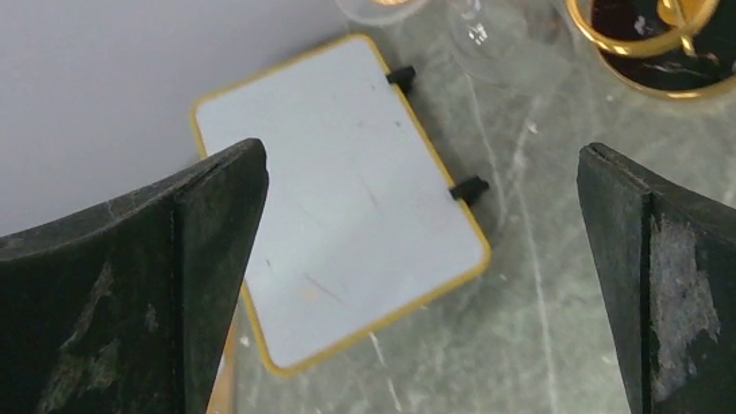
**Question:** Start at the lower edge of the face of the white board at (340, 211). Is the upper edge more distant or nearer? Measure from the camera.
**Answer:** More distant

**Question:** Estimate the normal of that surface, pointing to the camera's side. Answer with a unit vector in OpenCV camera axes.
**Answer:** [-0.15, -0.34, -0.93]

